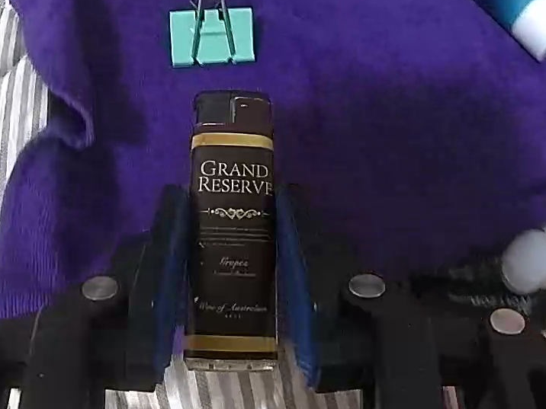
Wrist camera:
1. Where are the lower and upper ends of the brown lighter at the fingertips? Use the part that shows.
(x=229, y=363) and (x=230, y=90)
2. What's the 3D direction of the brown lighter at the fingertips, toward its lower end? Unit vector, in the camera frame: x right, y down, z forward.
[0.03, 0.96, -0.27]
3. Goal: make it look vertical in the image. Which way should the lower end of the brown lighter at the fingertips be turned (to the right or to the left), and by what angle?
0°
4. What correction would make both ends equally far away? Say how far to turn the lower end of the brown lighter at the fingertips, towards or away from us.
turn it away from us by 14°
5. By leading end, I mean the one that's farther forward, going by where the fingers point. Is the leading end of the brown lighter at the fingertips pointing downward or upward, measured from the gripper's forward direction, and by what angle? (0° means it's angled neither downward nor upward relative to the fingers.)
up by 43°
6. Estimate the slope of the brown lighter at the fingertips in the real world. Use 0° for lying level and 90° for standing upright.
5°
